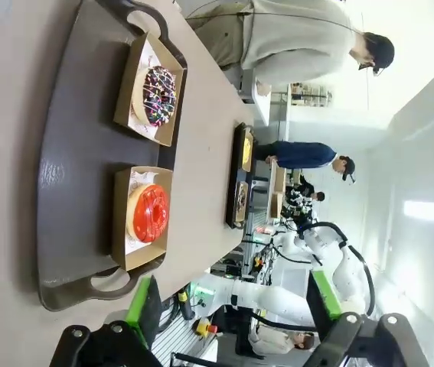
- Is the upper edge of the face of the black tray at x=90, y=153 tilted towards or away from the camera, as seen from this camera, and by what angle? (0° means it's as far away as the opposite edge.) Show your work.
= Normal (right, down, forward): (0.94, 0.09, -0.32)
Result: 3° towards.
